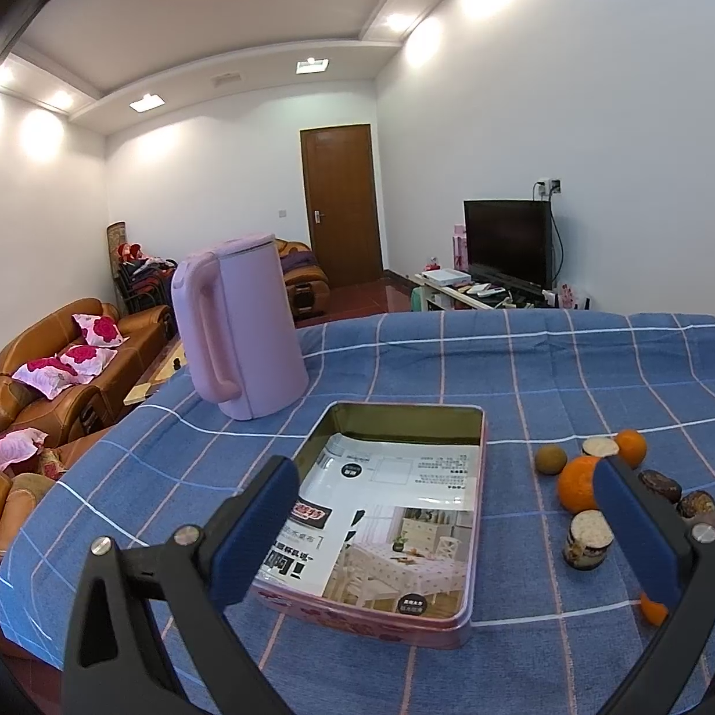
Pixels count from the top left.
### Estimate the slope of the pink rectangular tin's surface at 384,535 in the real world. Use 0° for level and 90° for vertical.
1°.

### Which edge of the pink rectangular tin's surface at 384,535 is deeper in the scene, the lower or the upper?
The upper edge.

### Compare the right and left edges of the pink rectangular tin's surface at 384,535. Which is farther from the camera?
The left edge.

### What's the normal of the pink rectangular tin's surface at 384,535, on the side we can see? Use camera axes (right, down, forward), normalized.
[-0.14, -0.90, -0.41]

